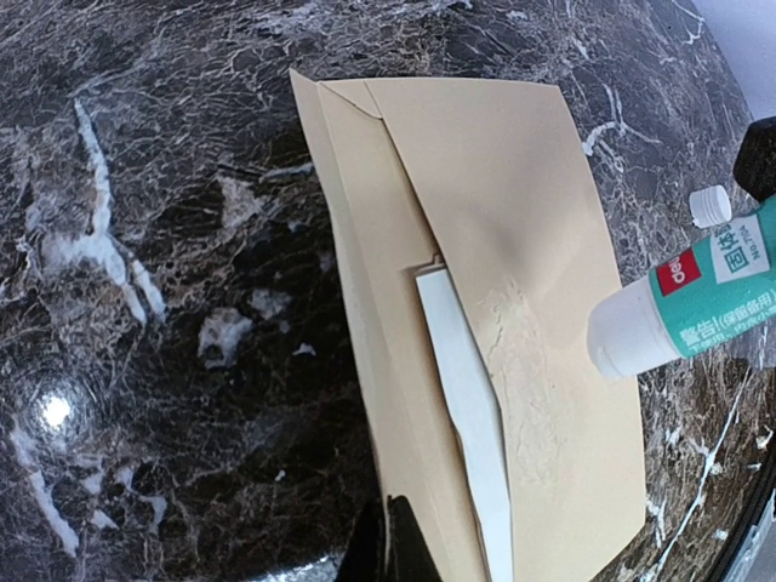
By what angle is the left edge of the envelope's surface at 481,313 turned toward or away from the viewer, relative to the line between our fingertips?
toward by 24°

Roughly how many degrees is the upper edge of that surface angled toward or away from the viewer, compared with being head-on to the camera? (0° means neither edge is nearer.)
away by 6°

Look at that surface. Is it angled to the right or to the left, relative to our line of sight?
right

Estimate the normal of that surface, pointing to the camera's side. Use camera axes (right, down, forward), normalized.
x=0.41, y=-0.12, z=-0.90

